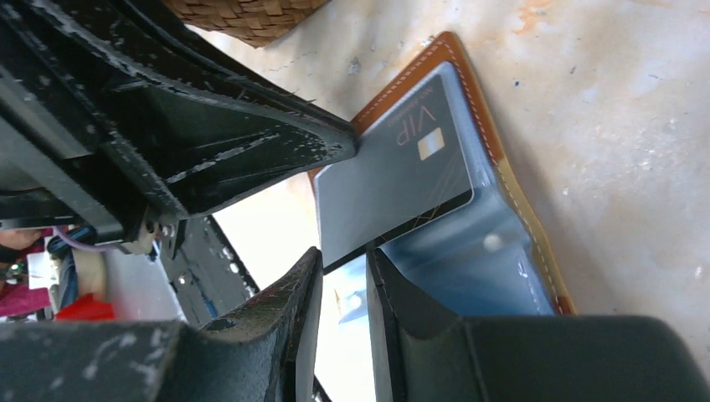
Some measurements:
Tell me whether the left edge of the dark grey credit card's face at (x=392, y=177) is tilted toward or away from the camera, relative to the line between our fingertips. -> away from the camera
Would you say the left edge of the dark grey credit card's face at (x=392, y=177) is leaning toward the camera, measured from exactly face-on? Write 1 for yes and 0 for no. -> 0
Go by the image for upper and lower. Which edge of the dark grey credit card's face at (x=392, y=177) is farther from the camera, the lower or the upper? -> the upper edge
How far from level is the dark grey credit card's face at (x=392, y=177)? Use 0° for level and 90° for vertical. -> 16 deg
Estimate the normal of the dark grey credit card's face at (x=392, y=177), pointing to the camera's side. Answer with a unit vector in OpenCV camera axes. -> [-0.76, -0.22, -0.61]
